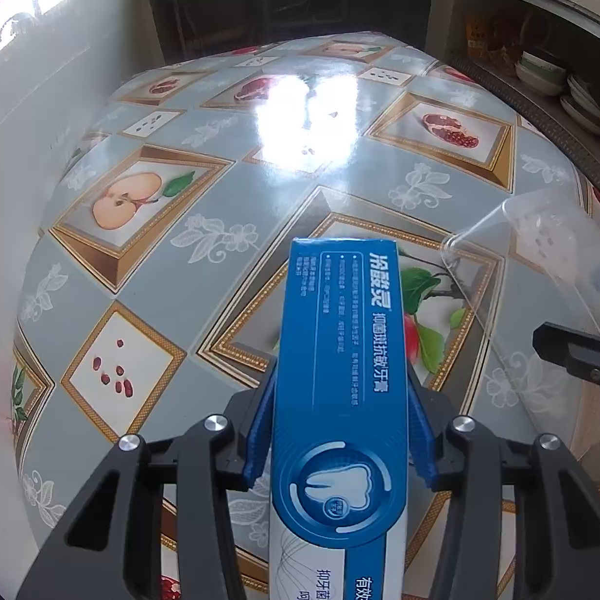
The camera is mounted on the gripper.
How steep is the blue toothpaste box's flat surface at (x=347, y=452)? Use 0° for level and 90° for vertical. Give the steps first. Normal (right, down, forward): (-0.17, -0.36, -0.92)
Up: (-0.09, -0.45, -0.89)
Result: 8 degrees
